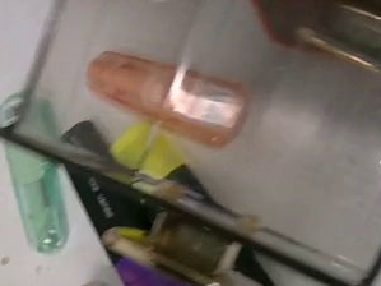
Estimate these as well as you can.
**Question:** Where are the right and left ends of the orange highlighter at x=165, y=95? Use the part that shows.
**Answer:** x=242, y=124 and x=88, y=67

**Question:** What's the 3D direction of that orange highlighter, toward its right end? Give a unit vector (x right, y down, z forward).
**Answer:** (0.81, 0.33, -0.48)

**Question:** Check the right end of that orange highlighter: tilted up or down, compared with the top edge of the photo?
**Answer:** down

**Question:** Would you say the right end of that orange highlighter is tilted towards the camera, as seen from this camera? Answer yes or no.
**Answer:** yes

